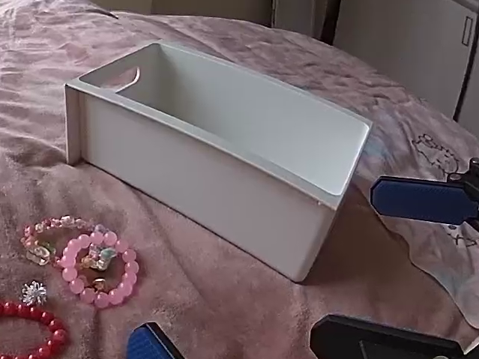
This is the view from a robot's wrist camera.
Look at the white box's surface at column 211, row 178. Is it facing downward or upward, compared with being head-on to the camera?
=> downward
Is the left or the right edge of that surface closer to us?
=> the right edge
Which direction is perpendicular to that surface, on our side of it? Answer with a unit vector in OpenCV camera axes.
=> x=-0.46, y=0.50, z=-0.73
